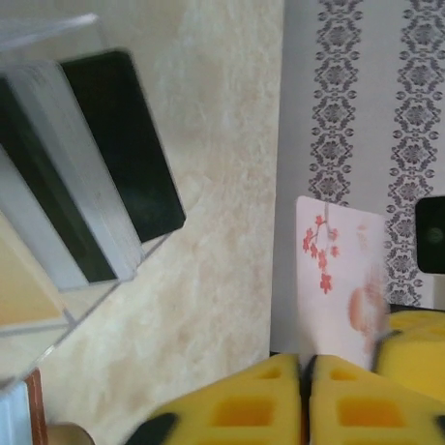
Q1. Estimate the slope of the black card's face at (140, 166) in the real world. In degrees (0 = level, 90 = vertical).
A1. 14 degrees

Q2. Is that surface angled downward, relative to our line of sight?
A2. Yes

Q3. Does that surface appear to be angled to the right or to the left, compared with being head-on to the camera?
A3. Right

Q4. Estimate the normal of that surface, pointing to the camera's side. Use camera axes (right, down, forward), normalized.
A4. x=0.79, y=0.23, z=-0.57

